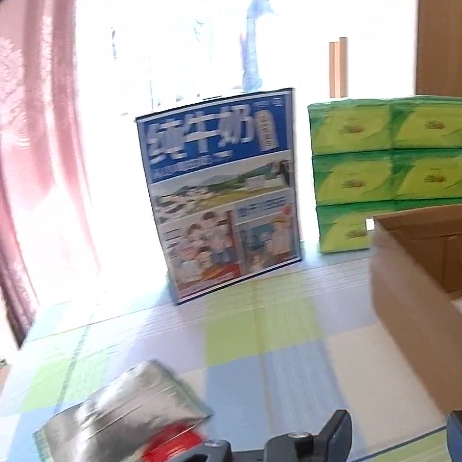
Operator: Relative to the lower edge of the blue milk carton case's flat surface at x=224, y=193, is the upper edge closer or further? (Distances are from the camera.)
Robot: Closer
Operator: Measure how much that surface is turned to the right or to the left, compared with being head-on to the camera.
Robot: 15° right
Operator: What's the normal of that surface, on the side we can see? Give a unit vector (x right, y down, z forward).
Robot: [0.27, 0.29, -0.92]
